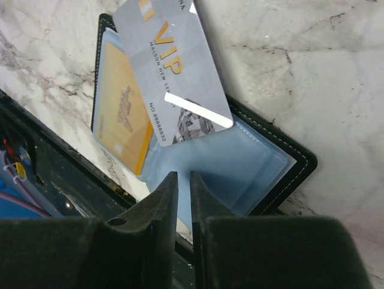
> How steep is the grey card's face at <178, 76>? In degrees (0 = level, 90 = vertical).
7°
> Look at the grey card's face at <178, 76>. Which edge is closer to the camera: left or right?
Right
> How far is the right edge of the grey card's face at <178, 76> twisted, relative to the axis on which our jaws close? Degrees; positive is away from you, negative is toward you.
-31
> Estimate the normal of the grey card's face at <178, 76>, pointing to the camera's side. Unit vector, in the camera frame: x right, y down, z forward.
(-0.52, 0.28, -0.81)
